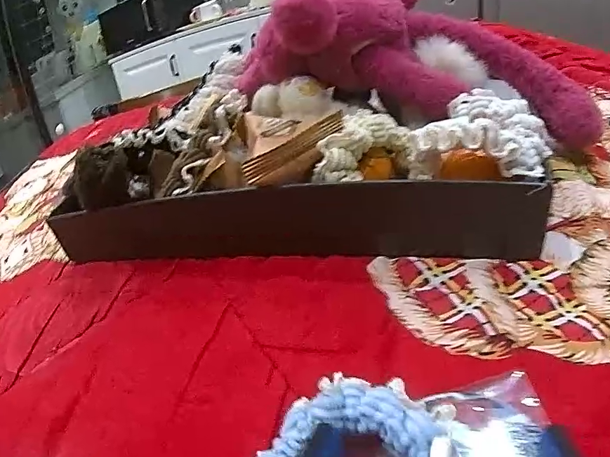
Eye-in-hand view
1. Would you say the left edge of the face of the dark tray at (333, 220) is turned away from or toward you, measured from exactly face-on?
away
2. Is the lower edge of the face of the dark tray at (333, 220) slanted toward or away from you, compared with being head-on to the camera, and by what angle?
away by 37°
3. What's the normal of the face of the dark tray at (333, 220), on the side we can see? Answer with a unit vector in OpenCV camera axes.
[-0.31, 0.60, -0.74]
